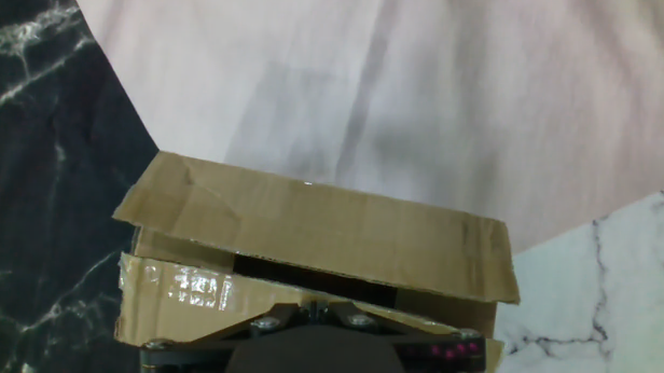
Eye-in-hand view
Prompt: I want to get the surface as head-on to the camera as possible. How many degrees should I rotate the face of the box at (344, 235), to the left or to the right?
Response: turn it 8° to the left

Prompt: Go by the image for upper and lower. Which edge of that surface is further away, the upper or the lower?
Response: the upper edge

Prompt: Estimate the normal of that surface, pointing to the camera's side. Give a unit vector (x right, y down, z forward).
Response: (0.09, -0.62, -0.78)

